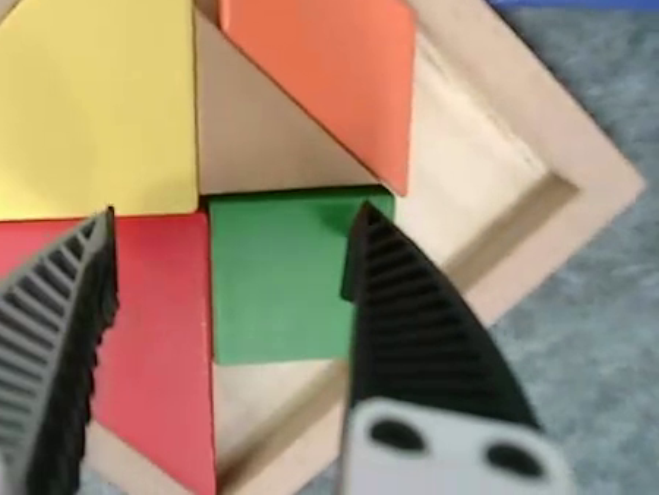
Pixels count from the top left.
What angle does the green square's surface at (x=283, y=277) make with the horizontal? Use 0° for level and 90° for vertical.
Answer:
2 degrees
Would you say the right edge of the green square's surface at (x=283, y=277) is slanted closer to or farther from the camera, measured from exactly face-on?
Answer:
farther from the camera
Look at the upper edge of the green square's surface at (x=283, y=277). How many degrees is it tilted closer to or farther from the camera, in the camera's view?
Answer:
34 degrees closer to the camera
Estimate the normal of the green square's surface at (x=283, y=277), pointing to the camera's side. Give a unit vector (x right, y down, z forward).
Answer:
x=0.19, y=0.51, z=-0.84
